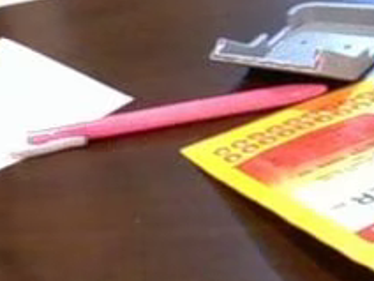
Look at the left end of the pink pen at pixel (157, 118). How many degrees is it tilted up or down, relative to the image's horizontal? 11 degrees down.
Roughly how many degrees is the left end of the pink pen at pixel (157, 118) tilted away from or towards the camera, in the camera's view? 1 degree towards the camera.
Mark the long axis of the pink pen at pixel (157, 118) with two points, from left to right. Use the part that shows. (13, 146) and (327, 86)
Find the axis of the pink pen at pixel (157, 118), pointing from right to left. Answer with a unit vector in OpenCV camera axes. x=-0.98, y=0.17, z=-0.05
